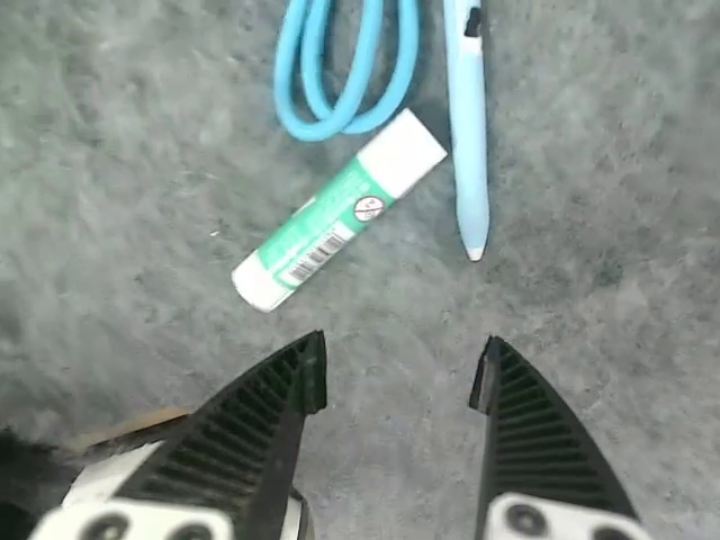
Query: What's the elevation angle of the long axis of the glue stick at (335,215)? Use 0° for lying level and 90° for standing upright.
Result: 0°.
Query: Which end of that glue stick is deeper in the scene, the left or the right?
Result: The left end.
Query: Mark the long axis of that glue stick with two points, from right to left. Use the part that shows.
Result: (428,132) and (244,298)
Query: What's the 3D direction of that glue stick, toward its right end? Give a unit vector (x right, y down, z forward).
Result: x=0.74, y=-0.63, z=-0.26
